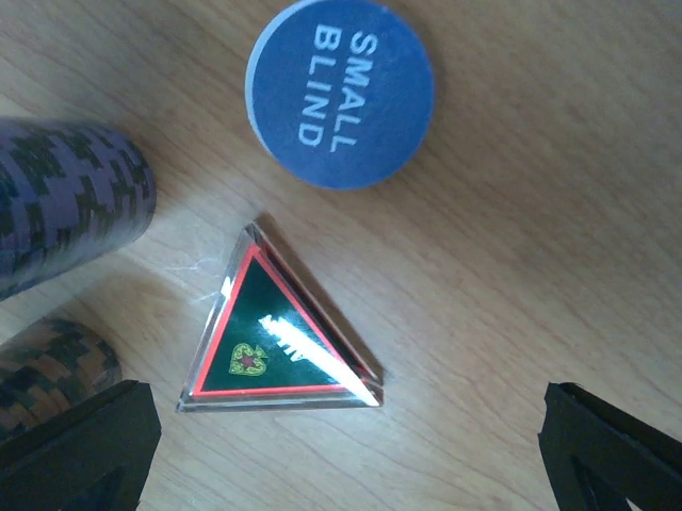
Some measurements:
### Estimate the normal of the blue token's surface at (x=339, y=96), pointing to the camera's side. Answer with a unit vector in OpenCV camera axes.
x=-0.09, y=0.28, z=-0.96

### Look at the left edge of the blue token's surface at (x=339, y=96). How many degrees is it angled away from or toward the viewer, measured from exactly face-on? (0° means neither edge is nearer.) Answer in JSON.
{"direction": "away", "degrees": 5}

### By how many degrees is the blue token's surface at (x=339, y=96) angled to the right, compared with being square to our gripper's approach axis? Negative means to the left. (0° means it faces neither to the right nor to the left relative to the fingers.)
-4

